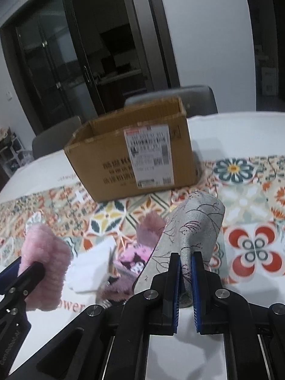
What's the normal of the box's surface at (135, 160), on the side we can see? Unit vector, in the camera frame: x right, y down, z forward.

[-0.08, 0.67, -0.74]

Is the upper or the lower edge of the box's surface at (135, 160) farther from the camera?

Lower

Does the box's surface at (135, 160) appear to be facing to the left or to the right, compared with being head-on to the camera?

Left

